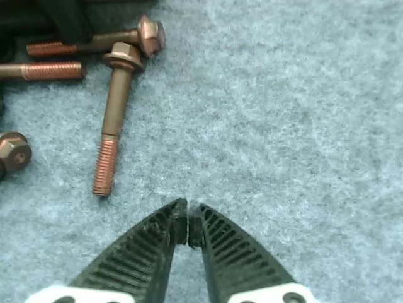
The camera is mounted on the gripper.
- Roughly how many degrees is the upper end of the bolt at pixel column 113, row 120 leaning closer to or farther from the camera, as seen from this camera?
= 7° farther
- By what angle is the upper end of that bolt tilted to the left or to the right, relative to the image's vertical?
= 10° right
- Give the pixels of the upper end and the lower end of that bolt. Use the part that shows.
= column 127, row 44 and column 100, row 195
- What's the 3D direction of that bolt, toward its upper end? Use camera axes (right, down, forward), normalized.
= [0.16, -0.99, 0.07]
